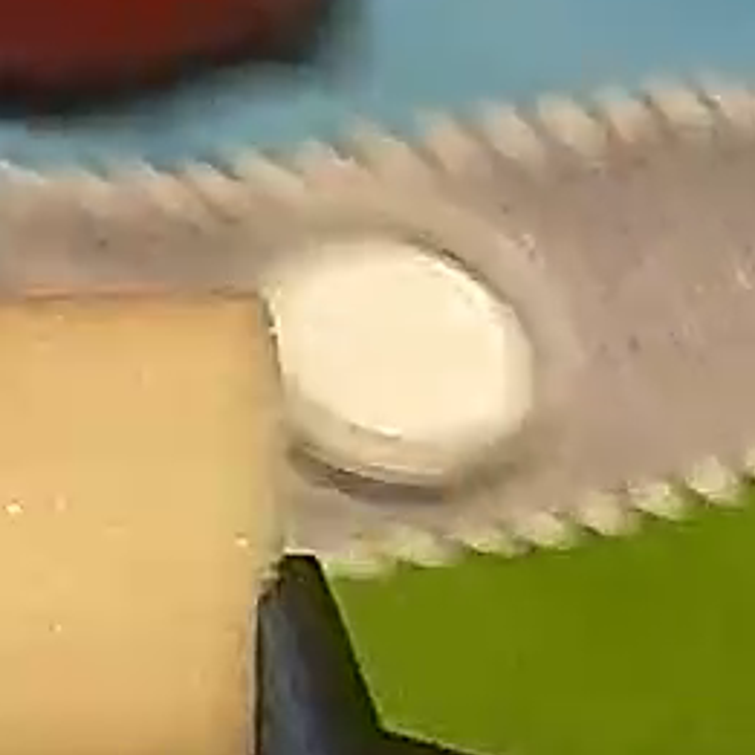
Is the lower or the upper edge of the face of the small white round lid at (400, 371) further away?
the upper edge
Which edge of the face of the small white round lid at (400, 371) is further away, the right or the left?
the right edge
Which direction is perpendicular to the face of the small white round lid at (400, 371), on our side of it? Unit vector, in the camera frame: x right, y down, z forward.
(0.25, -0.57, -0.78)
